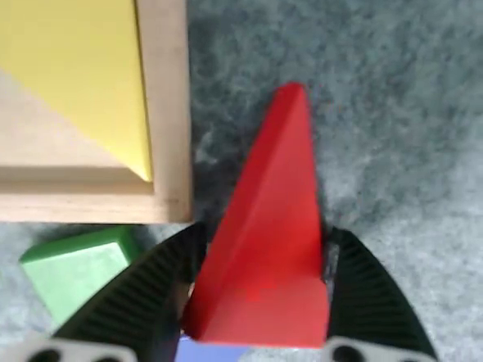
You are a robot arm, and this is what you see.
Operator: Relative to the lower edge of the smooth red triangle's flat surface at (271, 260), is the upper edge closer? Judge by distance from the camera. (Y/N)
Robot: Y
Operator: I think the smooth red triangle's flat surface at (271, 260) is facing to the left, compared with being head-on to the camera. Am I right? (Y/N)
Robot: N
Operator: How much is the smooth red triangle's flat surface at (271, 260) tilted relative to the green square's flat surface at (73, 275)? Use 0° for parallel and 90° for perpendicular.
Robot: 35 degrees
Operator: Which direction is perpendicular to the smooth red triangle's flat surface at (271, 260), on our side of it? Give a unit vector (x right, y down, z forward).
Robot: x=0.57, y=0.27, z=-0.77
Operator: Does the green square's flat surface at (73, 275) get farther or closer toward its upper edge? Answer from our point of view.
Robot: Closer
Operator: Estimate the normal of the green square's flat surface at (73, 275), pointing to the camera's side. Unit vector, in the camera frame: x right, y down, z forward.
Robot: x=0.01, y=0.44, z=-0.90
